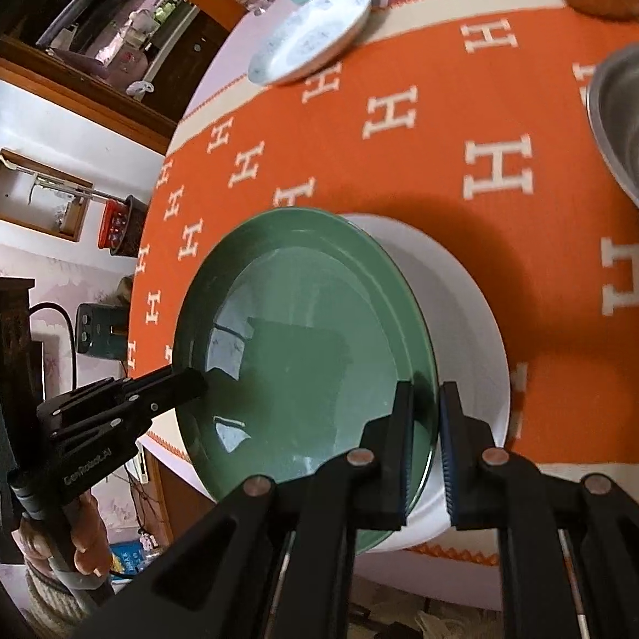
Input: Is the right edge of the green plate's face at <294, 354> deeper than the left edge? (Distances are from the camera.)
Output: no
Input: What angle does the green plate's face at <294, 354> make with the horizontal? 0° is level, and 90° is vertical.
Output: 2 degrees
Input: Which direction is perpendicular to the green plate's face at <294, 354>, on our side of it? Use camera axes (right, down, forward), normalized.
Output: [-0.63, -0.06, -0.78]
